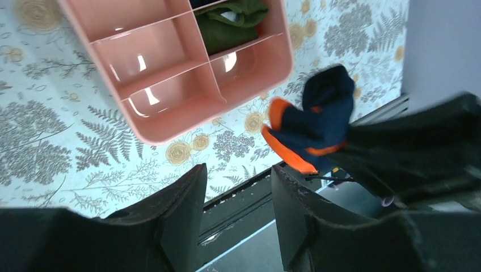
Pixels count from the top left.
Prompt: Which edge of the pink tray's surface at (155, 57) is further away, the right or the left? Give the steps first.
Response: Normal (right, down, forward): (0.49, 0.28, -0.82)
Result: Right.

